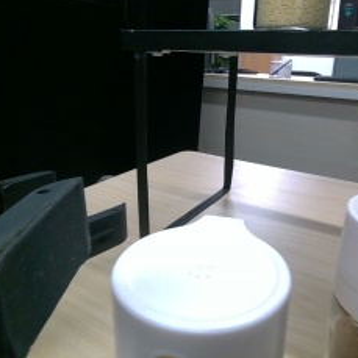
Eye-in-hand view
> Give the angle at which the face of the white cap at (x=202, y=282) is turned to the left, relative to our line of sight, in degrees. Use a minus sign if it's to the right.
0
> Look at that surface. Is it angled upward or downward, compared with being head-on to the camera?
Up
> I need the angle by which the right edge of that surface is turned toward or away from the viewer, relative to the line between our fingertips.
Away by 1°
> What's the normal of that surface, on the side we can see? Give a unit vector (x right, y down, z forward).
x=-0.02, y=-0.93, z=-0.36
